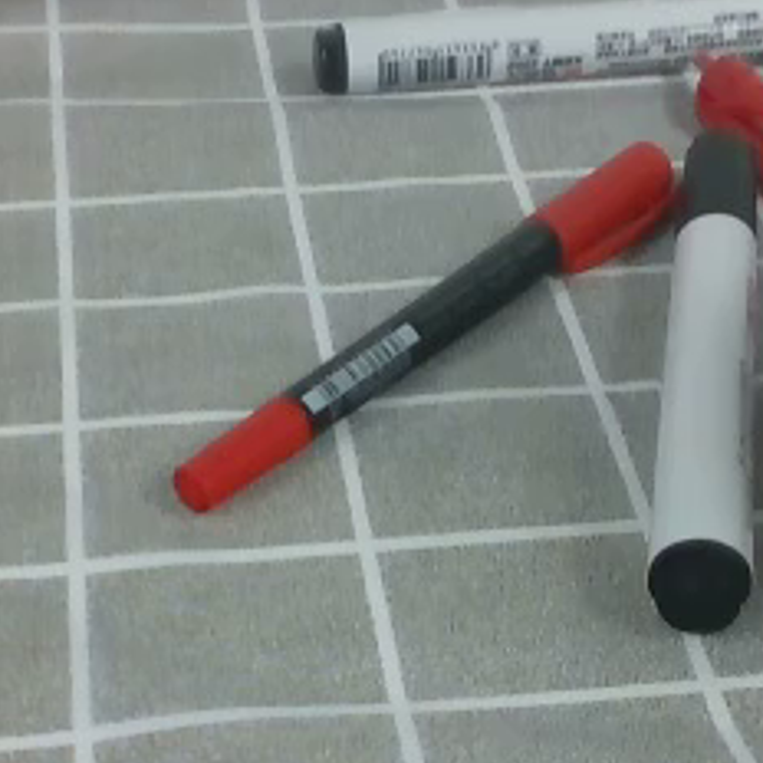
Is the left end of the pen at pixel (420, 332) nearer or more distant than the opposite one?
nearer
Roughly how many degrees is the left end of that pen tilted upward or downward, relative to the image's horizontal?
34° down
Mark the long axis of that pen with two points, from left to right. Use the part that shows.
(178, 496) and (671, 160)
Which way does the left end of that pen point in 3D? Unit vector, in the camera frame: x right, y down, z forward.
(-0.65, 0.44, -0.62)
